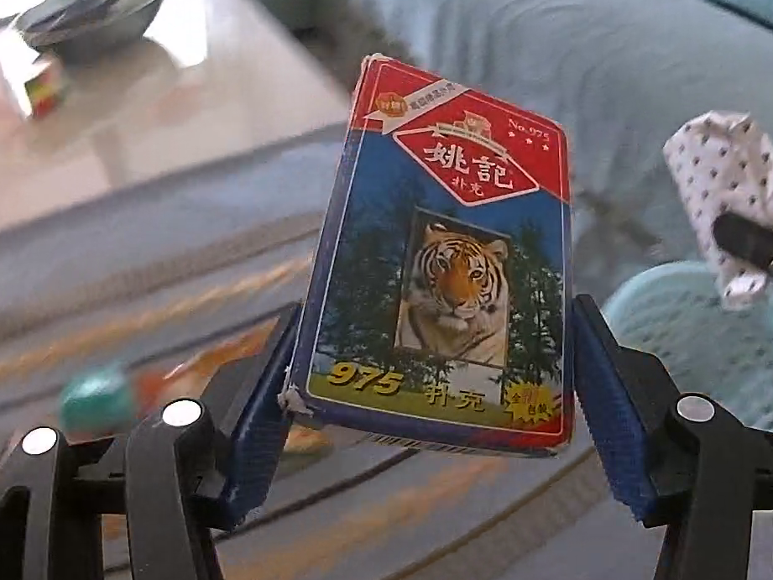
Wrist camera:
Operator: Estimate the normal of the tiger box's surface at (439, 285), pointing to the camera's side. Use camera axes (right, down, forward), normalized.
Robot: (0.22, -0.32, -0.92)
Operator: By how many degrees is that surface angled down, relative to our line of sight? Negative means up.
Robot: -20
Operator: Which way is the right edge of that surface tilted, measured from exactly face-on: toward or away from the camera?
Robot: Away.
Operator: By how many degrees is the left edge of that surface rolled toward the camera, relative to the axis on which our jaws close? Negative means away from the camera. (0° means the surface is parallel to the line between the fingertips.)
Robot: 17
